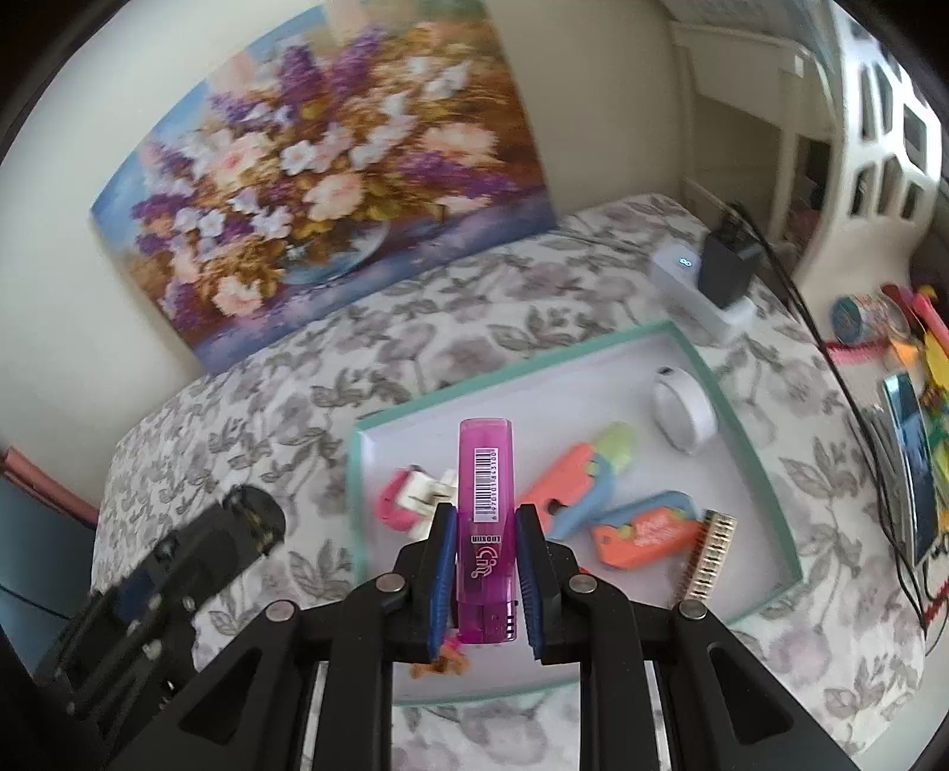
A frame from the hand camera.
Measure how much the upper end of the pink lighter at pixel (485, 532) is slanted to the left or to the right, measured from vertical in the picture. 0 deg
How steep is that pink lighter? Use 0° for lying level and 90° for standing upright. 5 deg
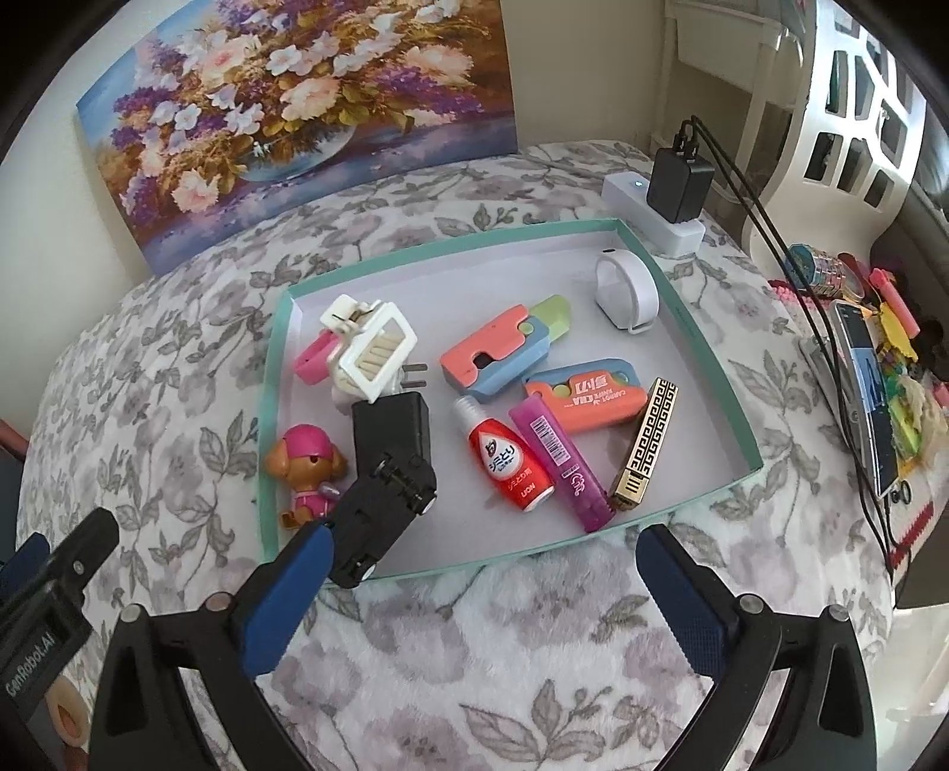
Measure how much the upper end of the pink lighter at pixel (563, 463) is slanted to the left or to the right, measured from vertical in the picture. left by 32 deg
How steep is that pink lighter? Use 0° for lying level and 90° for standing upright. 19 deg
